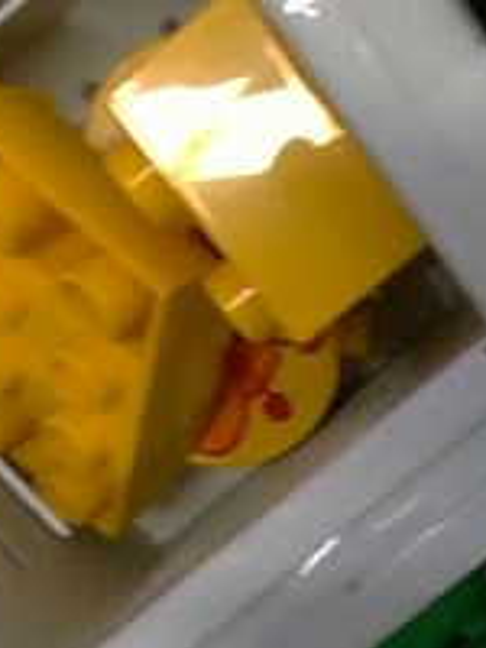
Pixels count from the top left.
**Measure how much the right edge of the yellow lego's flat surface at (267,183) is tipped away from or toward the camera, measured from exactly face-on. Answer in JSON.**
{"direction": "toward", "degrees": 14}

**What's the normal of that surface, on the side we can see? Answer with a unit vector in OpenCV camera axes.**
(-0.26, 0.13, -0.96)

